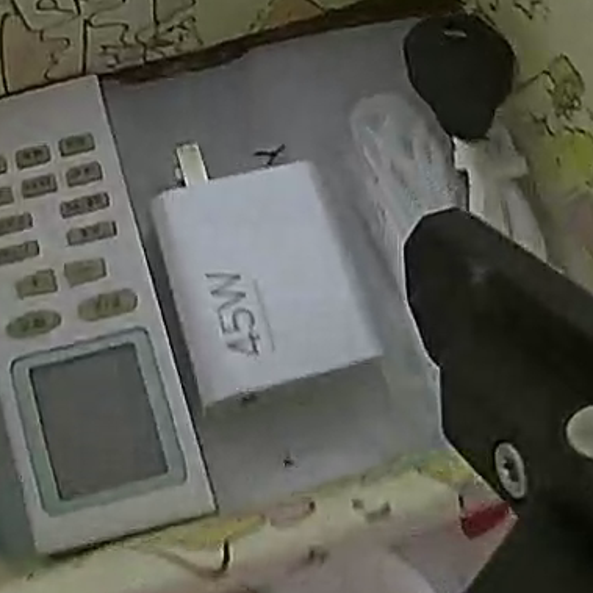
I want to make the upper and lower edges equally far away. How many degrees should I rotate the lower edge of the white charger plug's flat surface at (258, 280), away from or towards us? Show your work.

Normal (right, down, forward): [0.13, -0.32, -0.94]
Result: Turn it 20° away from us.

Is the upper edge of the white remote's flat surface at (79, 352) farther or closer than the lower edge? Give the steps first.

Normal (right, down, forward): [0.08, -0.27, -0.96]
Result: Farther.

